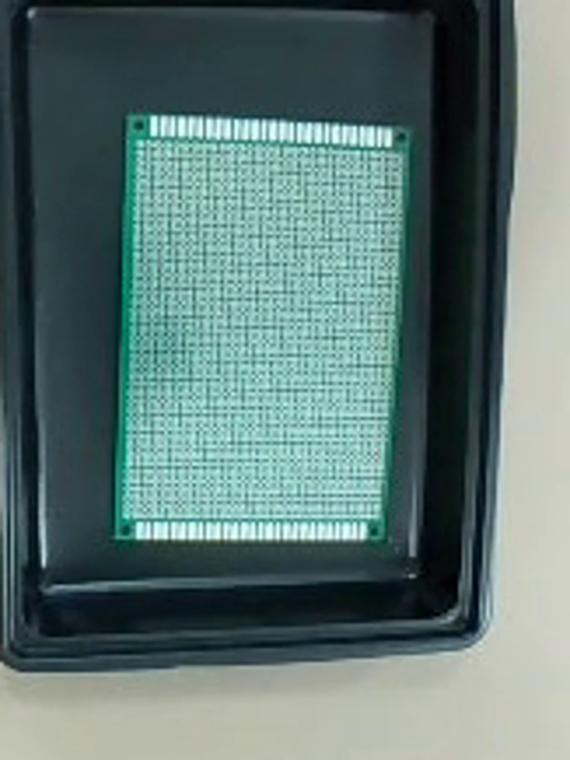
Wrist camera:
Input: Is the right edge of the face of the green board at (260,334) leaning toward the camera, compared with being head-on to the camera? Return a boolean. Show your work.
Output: Normal (right, down, forward): (0.20, 0.18, -0.96)
Result: false
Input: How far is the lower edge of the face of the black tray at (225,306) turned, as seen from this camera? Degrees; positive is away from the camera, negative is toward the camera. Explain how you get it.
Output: Normal (right, down, forward): (0.21, 0.18, -0.96)
Result: 7
